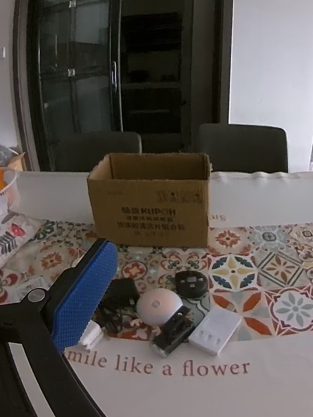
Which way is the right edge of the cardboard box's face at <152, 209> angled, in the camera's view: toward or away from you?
toward me
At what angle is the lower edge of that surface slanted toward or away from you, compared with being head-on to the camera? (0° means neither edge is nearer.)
32 degrees away from me
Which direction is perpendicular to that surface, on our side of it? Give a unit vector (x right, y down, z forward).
x=-0.14, y=0.52, z=-0.84
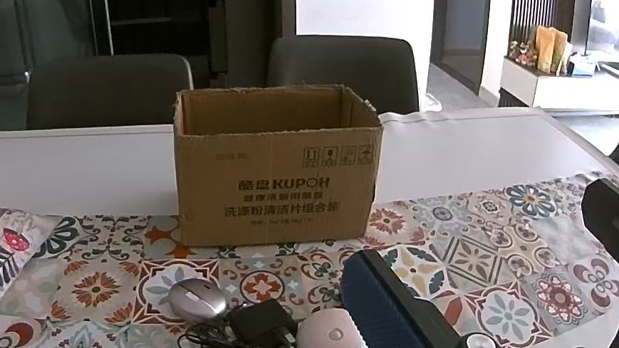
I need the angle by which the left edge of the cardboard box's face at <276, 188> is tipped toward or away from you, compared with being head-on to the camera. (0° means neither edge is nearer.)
10 degrees toward me
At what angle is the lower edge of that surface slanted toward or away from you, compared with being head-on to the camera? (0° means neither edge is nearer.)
33 degrees away from me
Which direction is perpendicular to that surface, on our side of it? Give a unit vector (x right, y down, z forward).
x=0.22, y=0.51, z=-0.83
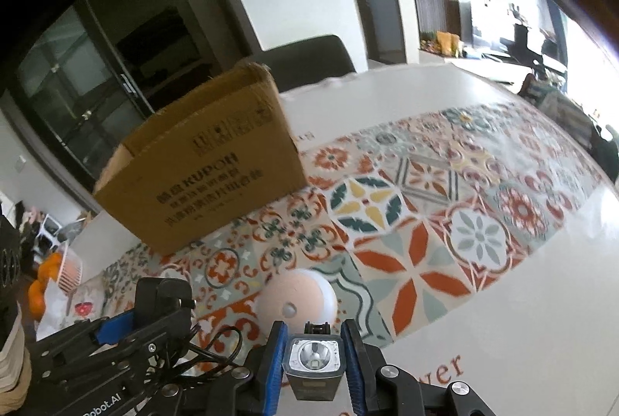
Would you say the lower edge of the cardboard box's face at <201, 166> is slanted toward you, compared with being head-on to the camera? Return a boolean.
false
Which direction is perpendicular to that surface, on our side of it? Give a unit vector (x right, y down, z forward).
x=0.30, y=0.68, z=-0.67
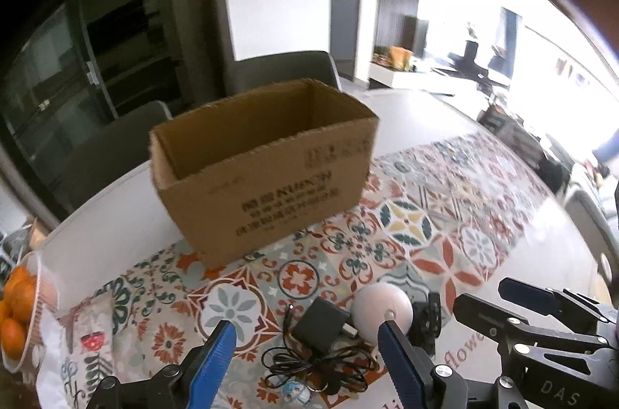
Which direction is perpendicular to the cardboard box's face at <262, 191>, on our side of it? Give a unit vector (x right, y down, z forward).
x=0.47, y=0.67, z=-0.58
